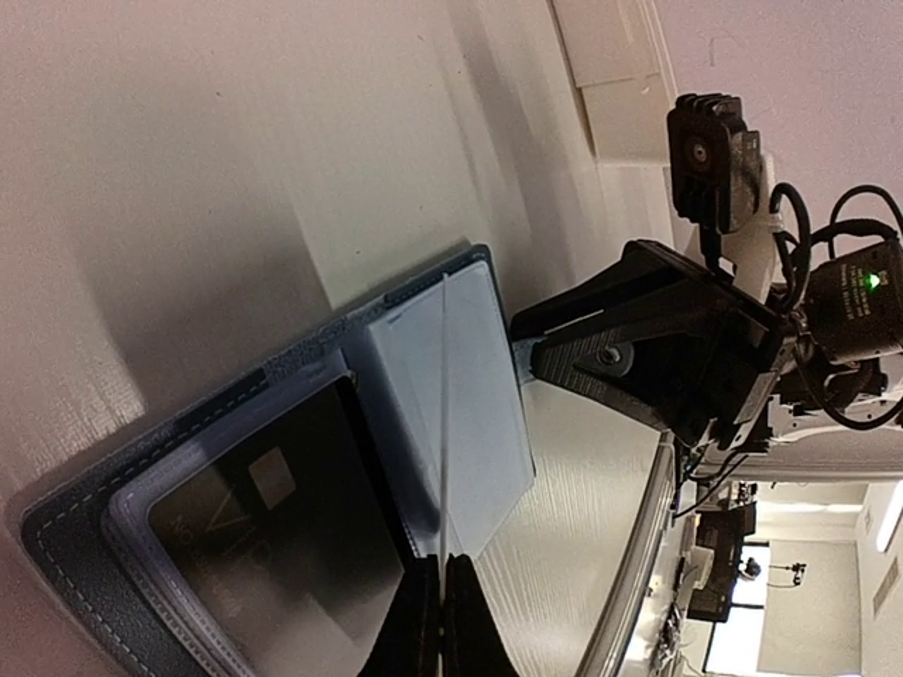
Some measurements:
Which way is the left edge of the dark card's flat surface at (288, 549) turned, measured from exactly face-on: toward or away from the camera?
toward

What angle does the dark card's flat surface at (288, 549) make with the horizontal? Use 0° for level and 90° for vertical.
2 degrees

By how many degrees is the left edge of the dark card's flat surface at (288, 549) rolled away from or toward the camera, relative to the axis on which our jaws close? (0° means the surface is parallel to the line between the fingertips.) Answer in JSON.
{"direction": "toward", "degrees": 55}

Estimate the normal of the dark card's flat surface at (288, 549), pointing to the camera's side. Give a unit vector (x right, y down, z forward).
x=0.84, y=0.02, z=-0.55

